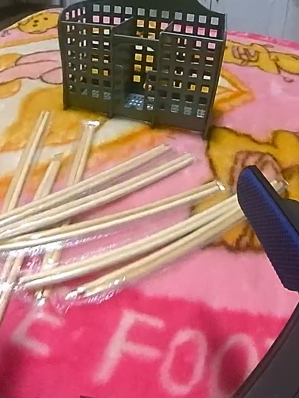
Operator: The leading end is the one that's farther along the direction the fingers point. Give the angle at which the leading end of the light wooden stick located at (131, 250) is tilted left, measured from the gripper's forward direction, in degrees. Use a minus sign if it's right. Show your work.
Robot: Ends: right (237, 200); left (20, 285)
Axis, left to right (right, down, forward): x=0.85, y=-0.31, z=0.43
Fingers: x=-0.10, y=-0.60, z=0.80
Result: -64
